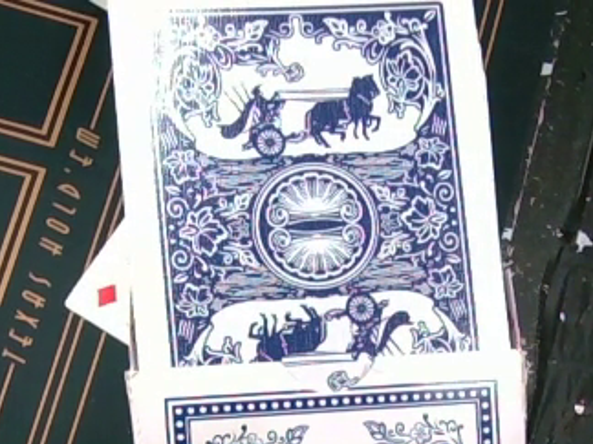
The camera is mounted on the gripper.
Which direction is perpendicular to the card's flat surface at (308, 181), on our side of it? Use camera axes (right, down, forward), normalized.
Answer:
(0.00, -0.35, -0.94)
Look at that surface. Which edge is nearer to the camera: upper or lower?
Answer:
The lower edge.
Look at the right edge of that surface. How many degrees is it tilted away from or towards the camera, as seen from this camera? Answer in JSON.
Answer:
{"direction": "away", "degrees": 1}
